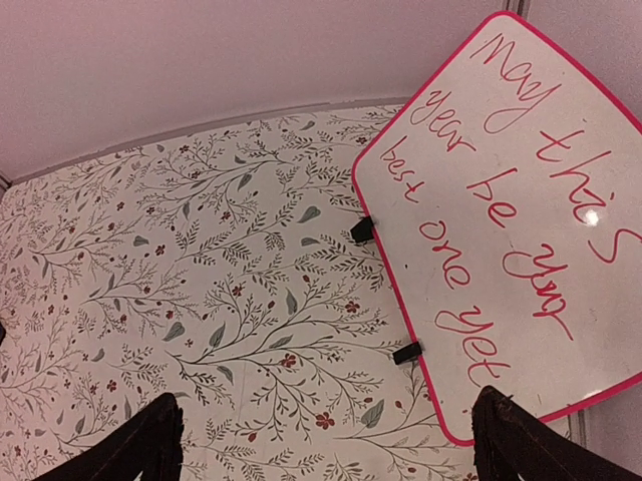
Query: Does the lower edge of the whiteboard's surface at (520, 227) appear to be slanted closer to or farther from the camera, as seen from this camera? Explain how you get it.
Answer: Normal (right, down, forward): (-0.80, -0.12, -0.58)
Result: Closer
